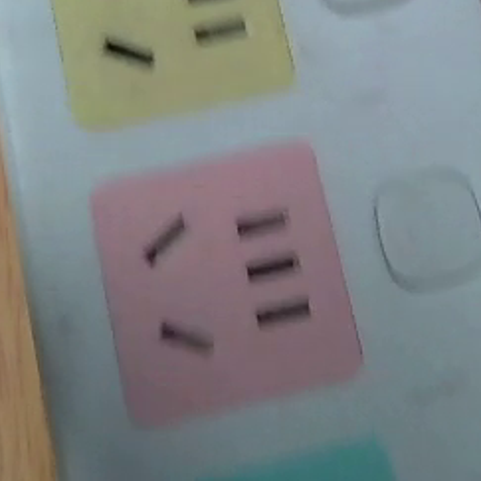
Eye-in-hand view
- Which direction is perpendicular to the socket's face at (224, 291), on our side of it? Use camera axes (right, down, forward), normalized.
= [0.07, 0.09, -0.99]
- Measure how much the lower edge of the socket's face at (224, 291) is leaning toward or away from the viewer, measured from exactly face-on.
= 9 deg away
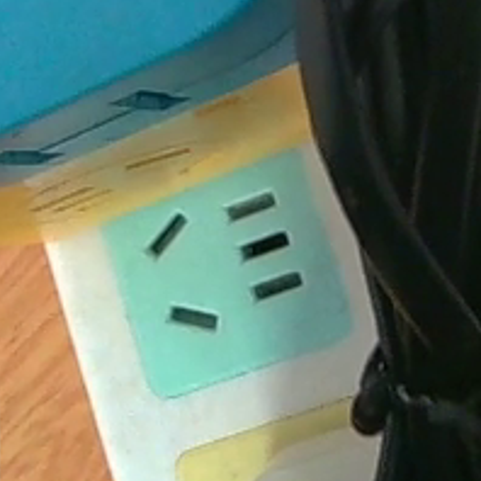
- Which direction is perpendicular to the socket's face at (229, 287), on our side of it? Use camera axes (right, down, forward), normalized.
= [-0.28, 0.03, -0.96]
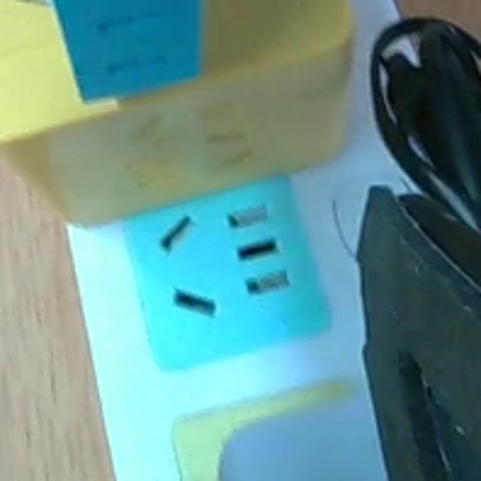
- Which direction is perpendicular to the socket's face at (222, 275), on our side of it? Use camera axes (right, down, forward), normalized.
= [-0.04, -0.16, -0.99]
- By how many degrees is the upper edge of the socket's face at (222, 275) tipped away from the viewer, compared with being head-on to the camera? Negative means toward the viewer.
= 7
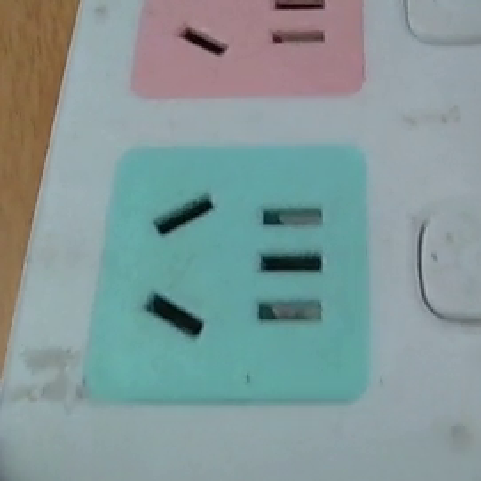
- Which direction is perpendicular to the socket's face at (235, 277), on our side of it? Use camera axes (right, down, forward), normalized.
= [-0.16, -0.35, -0.92]
